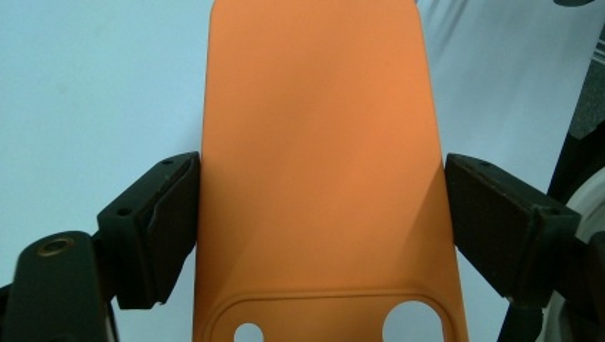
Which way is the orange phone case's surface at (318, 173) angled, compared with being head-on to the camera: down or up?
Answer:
Up
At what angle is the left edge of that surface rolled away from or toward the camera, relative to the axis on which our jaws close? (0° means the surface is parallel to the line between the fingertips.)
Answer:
2 degrees toward the camera
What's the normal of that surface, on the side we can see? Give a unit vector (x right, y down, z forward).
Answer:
x=0.04, y=-0.23, z=-0.97
